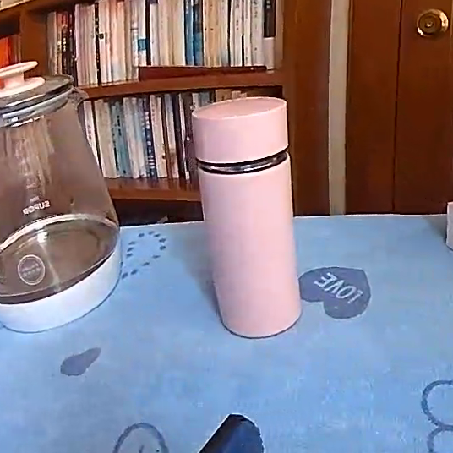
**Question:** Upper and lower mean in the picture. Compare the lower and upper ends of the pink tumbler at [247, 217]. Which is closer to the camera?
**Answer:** the upper end

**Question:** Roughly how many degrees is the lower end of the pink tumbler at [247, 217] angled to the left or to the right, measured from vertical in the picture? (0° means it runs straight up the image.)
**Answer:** to the right by 5 degrees

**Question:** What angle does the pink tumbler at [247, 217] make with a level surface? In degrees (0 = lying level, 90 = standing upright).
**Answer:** 89 degrees

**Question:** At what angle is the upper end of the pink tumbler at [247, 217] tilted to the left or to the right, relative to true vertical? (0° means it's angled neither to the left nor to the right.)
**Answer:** to the right by 1 degree

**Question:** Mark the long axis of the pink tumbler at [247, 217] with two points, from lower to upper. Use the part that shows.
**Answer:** [262, 336] and [240, 98]

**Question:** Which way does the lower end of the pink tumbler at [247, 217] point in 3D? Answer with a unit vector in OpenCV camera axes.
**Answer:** [0.12, 0.91, 0.39]

